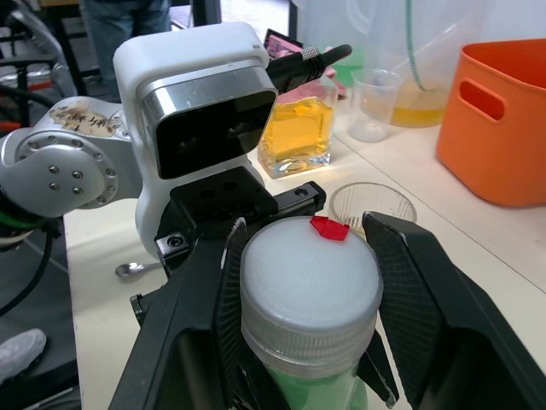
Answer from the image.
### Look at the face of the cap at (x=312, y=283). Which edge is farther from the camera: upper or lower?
Upper.

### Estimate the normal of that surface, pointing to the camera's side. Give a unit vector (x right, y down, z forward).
(-0.01, -0.73, -0.68)

